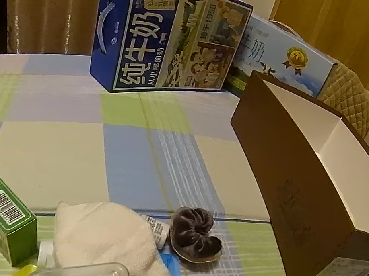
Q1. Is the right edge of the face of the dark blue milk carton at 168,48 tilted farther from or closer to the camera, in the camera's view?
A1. Farther

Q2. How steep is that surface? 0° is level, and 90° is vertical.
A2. 90°

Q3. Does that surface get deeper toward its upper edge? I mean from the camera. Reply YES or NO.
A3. NO

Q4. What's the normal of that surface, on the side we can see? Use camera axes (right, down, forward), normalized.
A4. [0.55, 0.61, -0.56]

